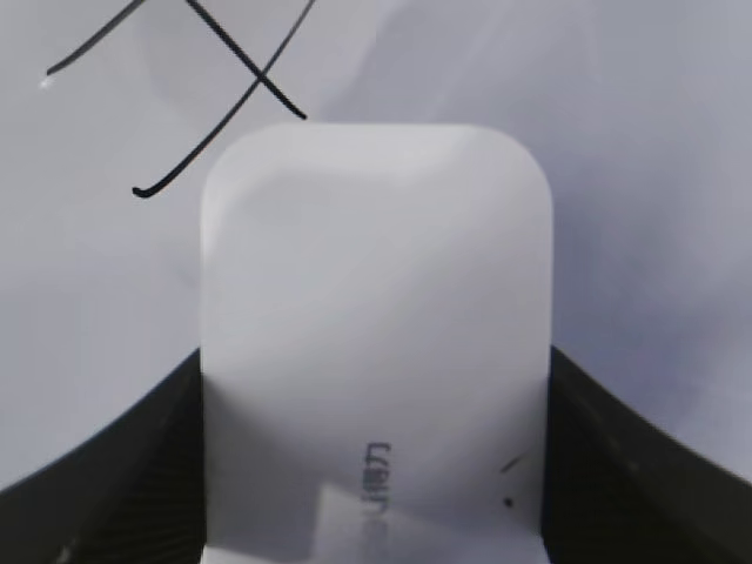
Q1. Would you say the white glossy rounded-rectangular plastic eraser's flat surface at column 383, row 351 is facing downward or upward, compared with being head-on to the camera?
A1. down

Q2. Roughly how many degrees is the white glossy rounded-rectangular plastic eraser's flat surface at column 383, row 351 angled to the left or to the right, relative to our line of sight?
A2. 0°

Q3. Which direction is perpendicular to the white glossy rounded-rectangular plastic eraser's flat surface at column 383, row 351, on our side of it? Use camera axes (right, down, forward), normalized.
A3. [-0.01, 0.08, -1.00]

